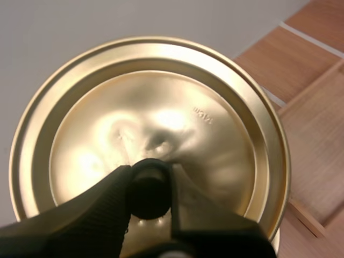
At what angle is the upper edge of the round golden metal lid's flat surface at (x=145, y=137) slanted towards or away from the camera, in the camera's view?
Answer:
Towards the camera by 3°
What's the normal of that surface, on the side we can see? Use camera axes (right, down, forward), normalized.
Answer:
x=-0.01, y=0.02, z=-1.00
